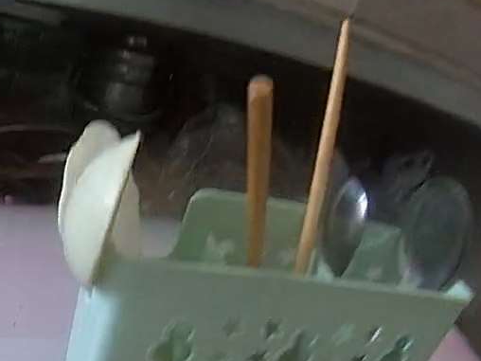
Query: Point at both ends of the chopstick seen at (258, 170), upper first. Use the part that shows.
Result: (260, 75) and (253, 266)
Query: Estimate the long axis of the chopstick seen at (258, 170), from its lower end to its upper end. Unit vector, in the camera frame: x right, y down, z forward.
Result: [0.01, -0.64, -0.77]
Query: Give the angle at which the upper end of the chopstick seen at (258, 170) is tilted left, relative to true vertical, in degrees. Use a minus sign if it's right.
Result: 14
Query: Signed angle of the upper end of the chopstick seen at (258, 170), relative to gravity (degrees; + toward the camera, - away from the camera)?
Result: 31
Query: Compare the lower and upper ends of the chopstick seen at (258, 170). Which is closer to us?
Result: The upper end
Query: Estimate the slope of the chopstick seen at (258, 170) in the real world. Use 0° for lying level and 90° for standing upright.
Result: 57 degrees
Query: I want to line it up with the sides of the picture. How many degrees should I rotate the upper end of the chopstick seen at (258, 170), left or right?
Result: Turn it left by 2 degrees
